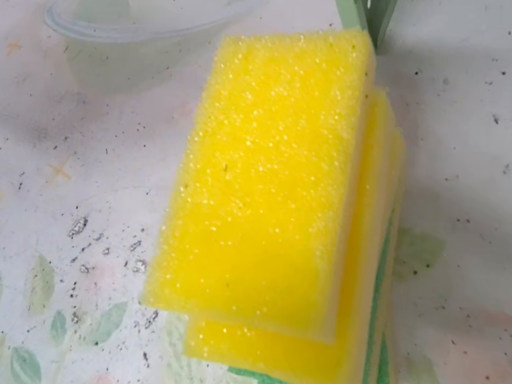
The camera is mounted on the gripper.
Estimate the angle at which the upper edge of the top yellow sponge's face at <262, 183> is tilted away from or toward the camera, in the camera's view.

27 degrees away

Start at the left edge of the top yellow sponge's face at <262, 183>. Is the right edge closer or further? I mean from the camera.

Closer

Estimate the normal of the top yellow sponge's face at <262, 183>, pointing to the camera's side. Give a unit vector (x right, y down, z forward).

x=-0.38, y=-0.41, z=-0.83

